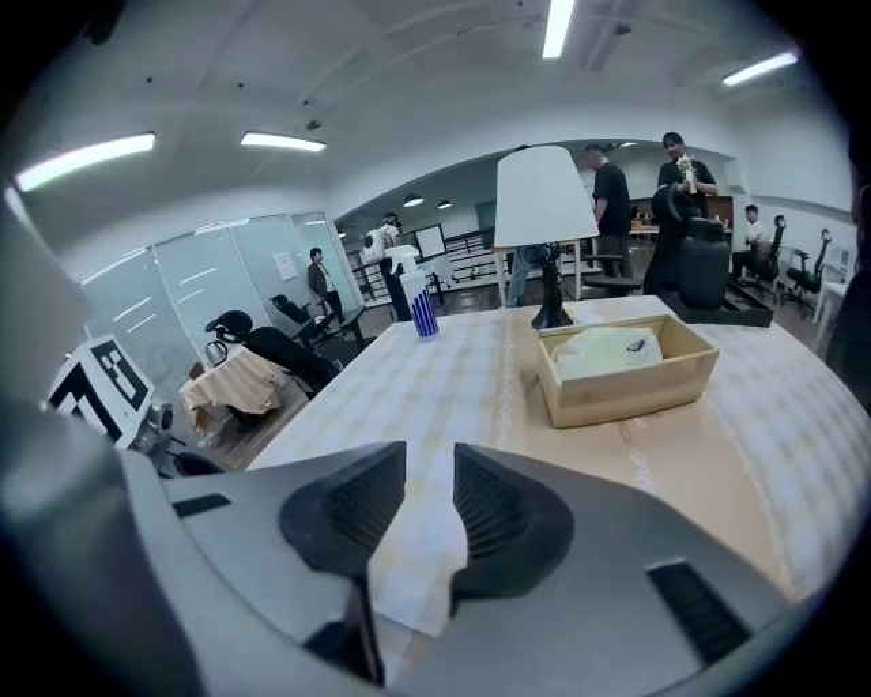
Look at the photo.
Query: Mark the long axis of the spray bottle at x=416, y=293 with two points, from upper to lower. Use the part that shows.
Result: x=401, y=244 and x=431, y=339
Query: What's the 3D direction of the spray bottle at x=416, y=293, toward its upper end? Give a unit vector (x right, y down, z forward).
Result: (-0.28, -0.89, -0.37)
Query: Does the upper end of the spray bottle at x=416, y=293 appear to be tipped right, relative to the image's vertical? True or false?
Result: False.
